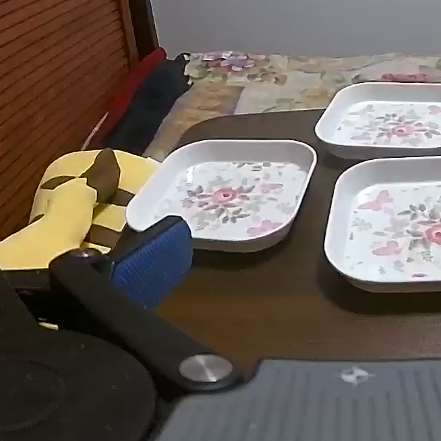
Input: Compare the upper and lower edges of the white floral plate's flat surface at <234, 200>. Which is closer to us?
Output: The lower edge
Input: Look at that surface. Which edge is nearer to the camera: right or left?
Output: The right edge
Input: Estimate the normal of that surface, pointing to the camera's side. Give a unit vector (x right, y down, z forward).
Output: x=-0.22, y=-0.79, z=-0.58
